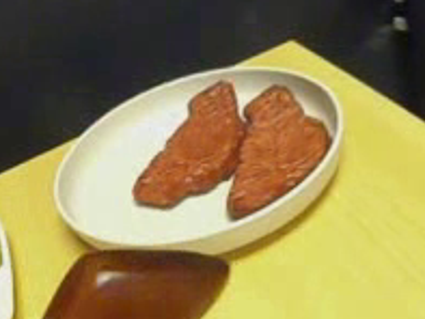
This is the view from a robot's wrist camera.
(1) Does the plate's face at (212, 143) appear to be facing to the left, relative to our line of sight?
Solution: Yes
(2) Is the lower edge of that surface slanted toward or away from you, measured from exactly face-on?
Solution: Toward
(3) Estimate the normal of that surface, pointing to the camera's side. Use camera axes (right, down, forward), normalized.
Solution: [-0.39, -0.71, -0.59]
